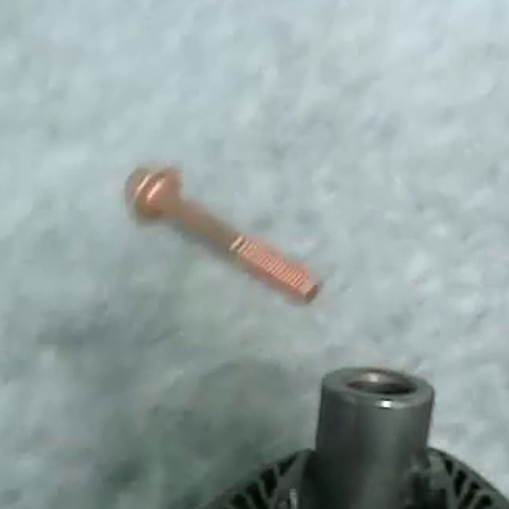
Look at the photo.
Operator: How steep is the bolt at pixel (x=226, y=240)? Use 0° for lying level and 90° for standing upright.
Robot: 3 degrees
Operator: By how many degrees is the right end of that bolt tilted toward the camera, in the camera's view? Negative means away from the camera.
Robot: 32
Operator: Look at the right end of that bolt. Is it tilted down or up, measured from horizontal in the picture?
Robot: down
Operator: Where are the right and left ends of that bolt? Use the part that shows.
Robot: (x=317, y=295) and (x=126, y=180)
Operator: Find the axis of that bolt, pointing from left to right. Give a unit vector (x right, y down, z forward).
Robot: x=0.75, y=0.45, z=-0.48
